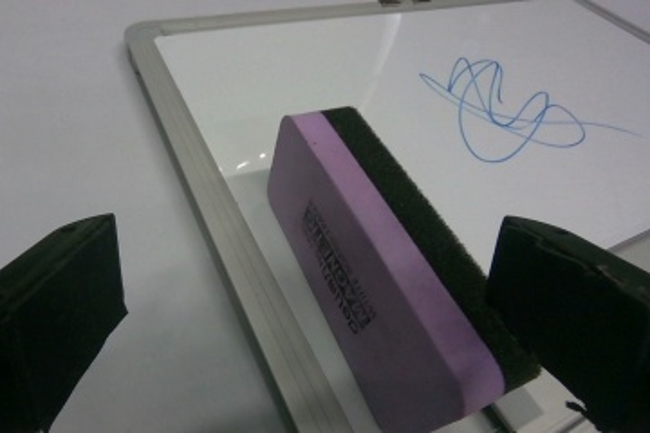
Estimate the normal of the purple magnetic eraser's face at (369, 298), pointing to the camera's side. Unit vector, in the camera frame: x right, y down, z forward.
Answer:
[-0.85, 0.20, -0.49]
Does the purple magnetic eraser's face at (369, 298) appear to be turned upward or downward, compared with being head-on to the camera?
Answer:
Down.
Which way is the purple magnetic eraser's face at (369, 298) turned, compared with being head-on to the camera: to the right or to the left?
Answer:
Left.
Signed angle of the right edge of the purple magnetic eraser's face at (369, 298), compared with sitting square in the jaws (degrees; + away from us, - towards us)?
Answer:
-66
